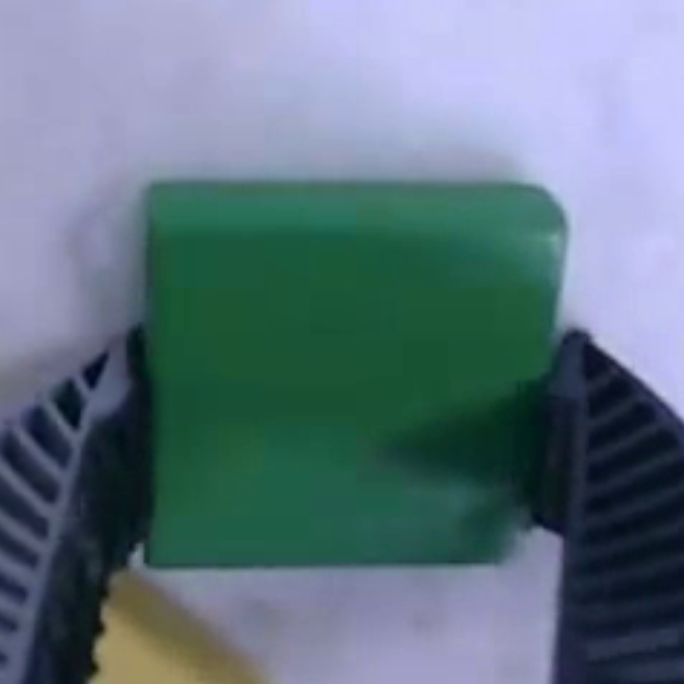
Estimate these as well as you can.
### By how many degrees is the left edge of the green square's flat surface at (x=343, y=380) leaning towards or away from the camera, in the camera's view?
6° towards the camera.

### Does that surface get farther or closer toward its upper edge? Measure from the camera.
Closer.

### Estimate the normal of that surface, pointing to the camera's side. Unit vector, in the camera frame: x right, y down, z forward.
x=0.10, y=0.47, z=-0.88

